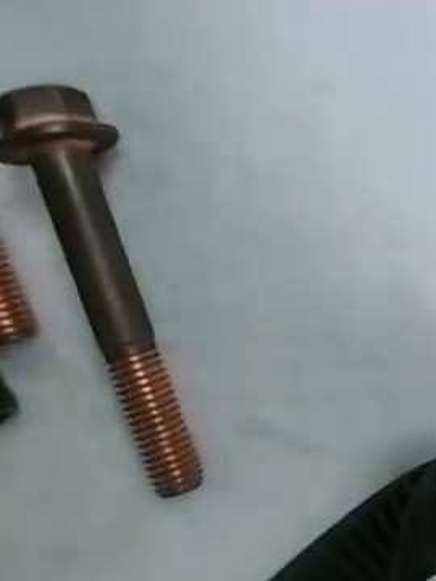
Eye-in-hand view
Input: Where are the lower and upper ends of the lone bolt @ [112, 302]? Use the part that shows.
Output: [181, 494] and [36, 85]
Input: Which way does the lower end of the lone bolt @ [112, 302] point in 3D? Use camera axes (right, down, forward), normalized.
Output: x=0.27, y=0.96, z=-0.03
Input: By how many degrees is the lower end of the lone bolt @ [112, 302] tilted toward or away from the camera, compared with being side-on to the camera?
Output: 3° toward
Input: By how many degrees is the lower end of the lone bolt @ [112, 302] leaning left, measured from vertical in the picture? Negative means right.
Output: -20
